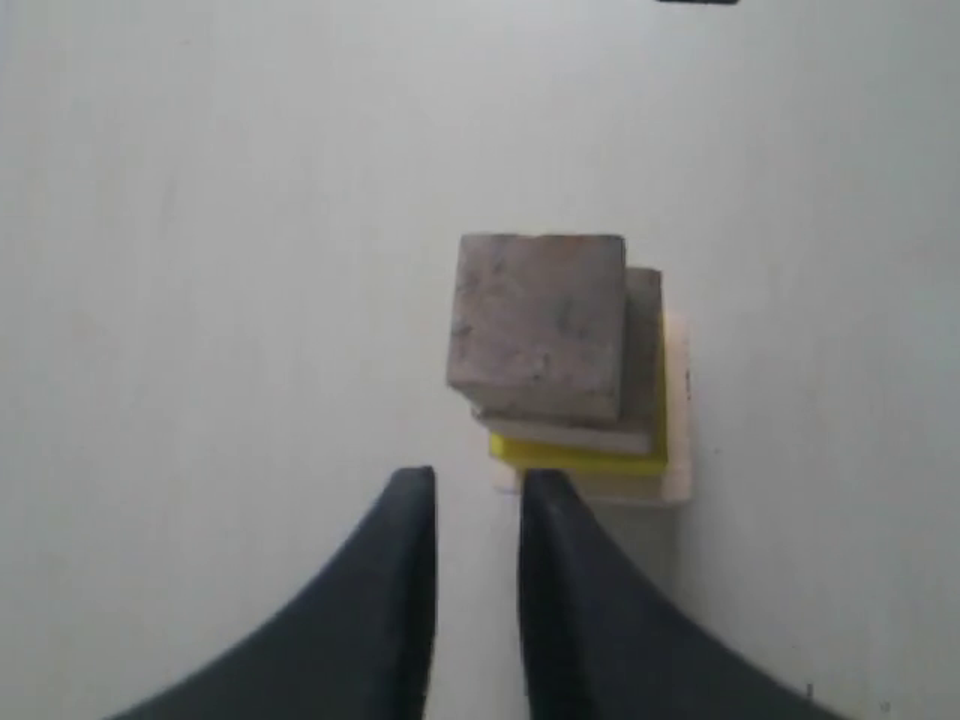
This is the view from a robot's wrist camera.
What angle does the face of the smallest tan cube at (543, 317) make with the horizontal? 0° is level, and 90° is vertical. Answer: 2°
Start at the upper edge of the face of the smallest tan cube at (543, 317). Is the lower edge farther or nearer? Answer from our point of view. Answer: Nearer
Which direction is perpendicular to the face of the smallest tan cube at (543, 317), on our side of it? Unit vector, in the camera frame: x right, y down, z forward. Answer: x=-0.19, y=-0.17, z=-0.97
